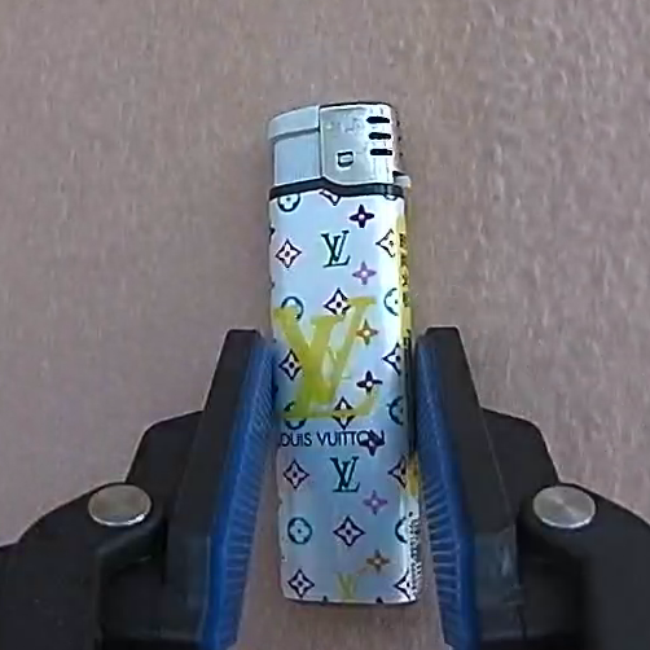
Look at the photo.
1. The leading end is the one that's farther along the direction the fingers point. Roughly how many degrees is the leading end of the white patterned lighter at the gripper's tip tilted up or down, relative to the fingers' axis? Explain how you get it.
Ends: upper (331, 103); lower (354, 607)
Axis, lower to upper (right, down, forward): (-0.04, -0.99, 0.11)
Fingers: (0.01, -0.46, 0.89)
Result: up by 56°
